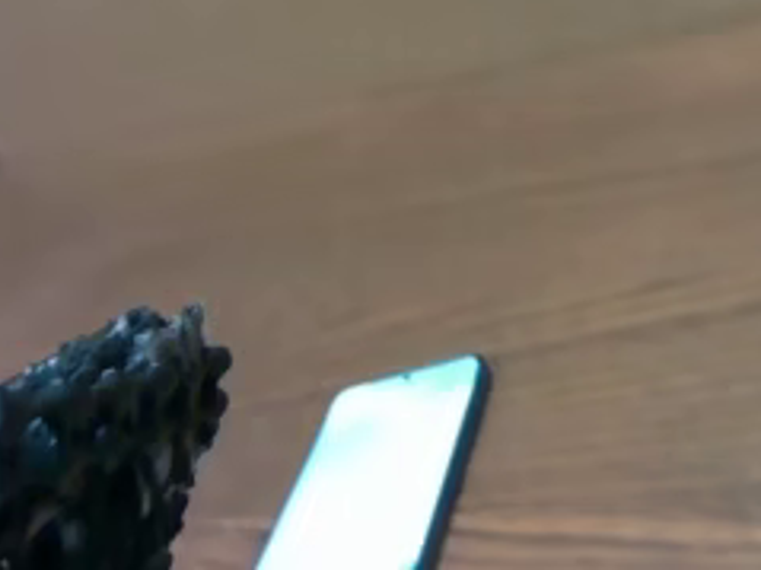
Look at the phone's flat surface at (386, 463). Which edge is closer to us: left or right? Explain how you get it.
Normal (right, down, forward): (-0.50, -0.73, -0.47)
Result: right

